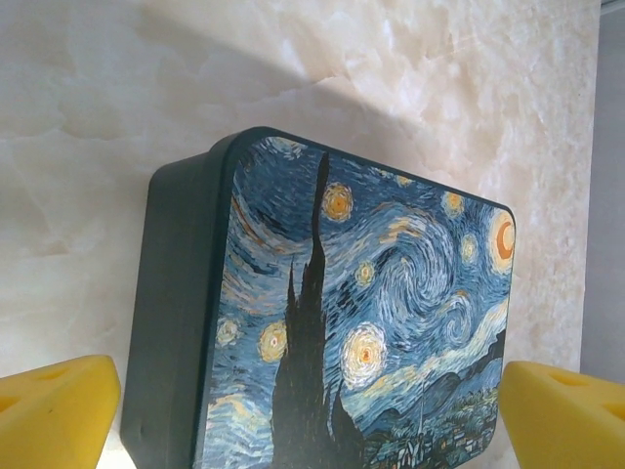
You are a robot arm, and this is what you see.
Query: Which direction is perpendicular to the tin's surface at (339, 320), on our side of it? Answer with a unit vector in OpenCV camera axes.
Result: (0.63, 0.05, -0.77)
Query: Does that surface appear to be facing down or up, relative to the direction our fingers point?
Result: Up
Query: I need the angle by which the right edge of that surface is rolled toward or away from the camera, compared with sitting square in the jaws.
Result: 39 degrees away
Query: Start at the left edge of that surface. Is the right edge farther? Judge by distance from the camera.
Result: Yes
